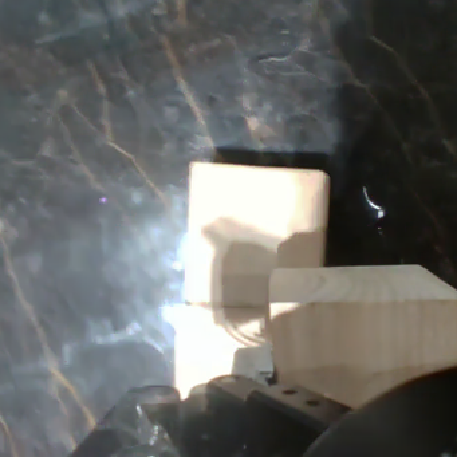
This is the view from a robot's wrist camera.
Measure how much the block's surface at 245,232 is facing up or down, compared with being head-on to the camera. down by 4 degrees
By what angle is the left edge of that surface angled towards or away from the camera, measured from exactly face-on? away from the camera by 3 degrees
